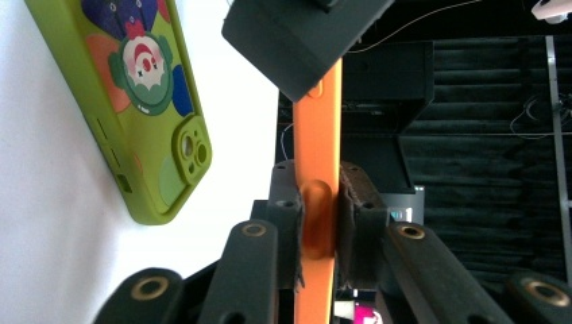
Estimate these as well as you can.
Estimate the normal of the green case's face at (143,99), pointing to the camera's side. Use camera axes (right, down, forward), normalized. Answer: x=0.98, y=0.02, z=-0.18
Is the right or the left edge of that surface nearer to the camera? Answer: The left edge
